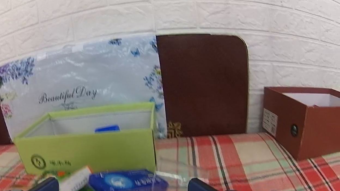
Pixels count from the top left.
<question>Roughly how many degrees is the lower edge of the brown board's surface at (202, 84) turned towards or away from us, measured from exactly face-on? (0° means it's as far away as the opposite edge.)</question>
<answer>8° away</answer>
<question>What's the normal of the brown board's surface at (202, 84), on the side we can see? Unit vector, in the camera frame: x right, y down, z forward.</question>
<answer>[0.03, 0.18, -0.98]</answer>
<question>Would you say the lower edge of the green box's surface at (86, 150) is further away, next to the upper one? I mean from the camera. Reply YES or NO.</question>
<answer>YES</answer>
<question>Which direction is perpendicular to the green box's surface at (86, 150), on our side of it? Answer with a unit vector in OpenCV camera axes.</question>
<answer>[0.06, 0.26, -0.96]</answer>
